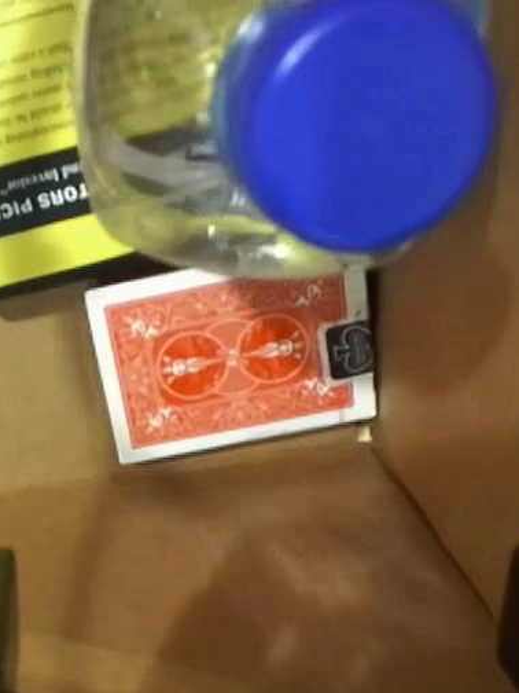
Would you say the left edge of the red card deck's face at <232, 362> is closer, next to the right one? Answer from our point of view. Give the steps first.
Normal (right, down, forward): (0.20, 0.41, -0.89)
Result: yes

